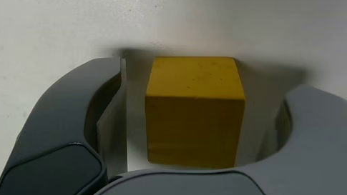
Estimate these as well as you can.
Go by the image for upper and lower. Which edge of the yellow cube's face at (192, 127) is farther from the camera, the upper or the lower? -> lower
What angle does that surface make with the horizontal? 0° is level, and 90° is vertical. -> 9 degrees
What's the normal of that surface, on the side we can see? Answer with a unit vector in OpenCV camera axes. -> x=-0.02, y=0.43, z=-0.90
